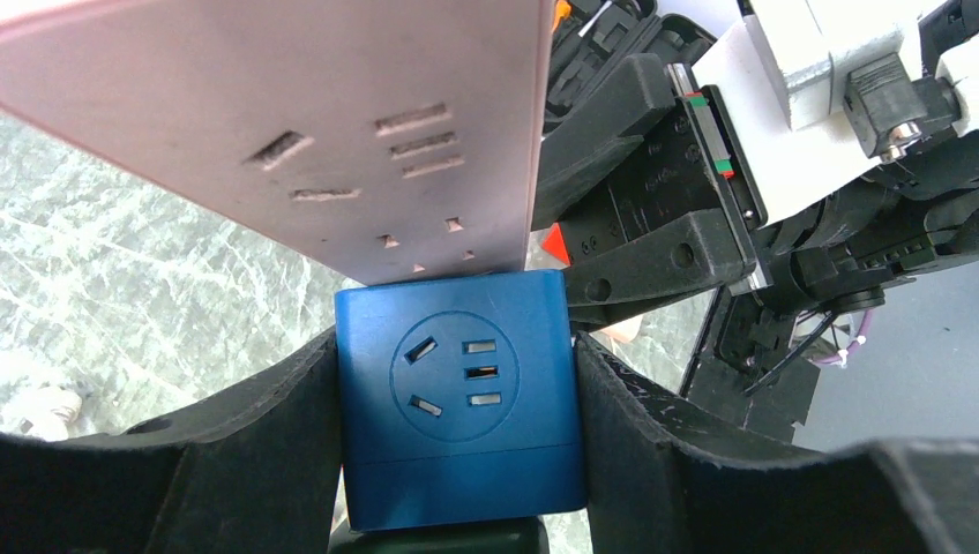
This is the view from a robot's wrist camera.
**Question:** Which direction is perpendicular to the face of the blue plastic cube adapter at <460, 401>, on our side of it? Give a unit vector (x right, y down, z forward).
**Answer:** x=-0.01, y=-0.21, z=-0.98

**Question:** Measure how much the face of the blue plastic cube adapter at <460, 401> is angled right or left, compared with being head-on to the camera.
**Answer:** 4° left

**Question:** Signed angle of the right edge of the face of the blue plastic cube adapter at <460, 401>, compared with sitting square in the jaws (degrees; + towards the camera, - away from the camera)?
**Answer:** 1

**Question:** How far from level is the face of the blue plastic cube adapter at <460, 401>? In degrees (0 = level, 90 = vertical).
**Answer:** 14°

